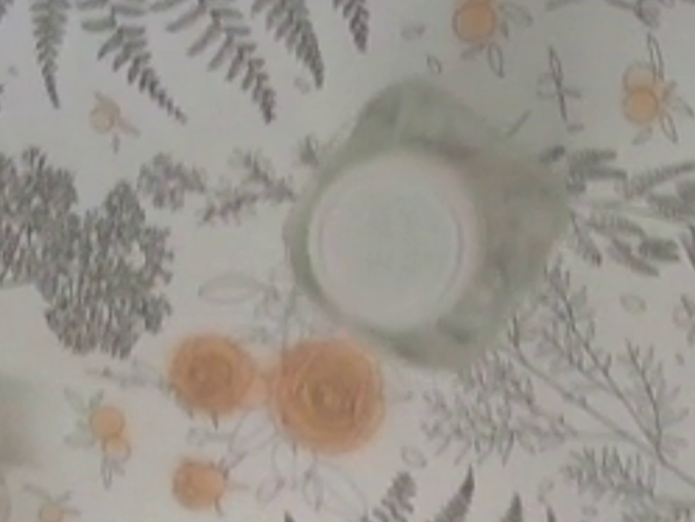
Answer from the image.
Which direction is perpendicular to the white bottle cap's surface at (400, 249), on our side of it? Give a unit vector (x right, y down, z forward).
x=-0.16, y=0.05, z=-0.99
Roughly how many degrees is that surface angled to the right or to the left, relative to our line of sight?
7° left
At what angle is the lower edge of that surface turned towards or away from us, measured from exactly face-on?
2° away
